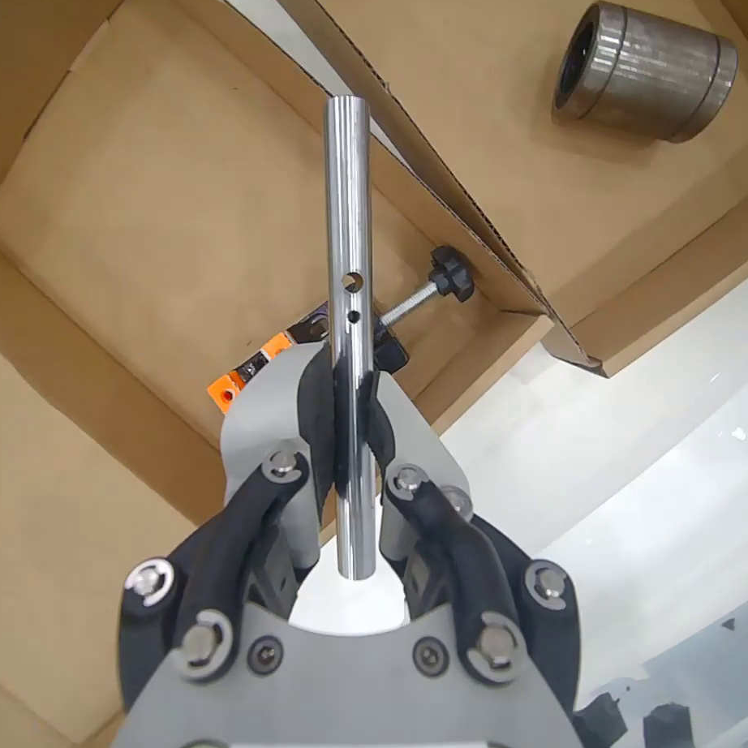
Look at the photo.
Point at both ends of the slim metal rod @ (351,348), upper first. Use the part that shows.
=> (347,95) and (355,579)
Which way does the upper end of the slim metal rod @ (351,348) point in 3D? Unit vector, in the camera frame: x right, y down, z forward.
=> x=-0.01, y=-0.99, z=-0.12
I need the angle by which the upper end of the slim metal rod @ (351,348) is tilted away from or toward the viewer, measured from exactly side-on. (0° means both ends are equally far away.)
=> toward by 5 deg
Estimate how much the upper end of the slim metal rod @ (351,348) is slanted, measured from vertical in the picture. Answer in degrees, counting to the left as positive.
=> 1
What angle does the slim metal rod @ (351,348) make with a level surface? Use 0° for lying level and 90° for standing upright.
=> 4 deg
